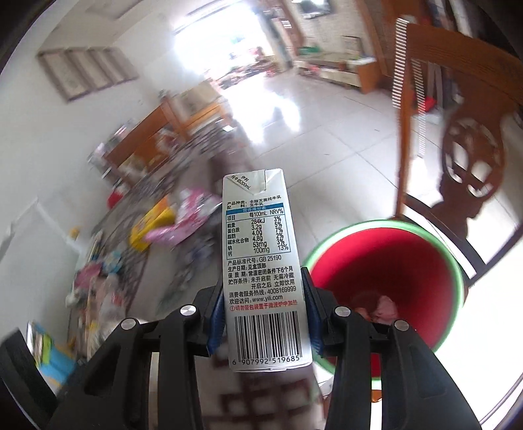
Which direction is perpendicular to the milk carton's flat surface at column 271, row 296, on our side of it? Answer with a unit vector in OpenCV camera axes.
(-0.08, -0.45, -0.89)
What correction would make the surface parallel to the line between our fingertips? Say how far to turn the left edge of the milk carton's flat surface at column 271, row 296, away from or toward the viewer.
Turn it toward the viewer by 4°
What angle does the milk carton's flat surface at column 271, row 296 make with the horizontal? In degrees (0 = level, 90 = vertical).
26°
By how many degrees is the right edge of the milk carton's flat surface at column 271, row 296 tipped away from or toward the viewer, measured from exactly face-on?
Toward by 2°
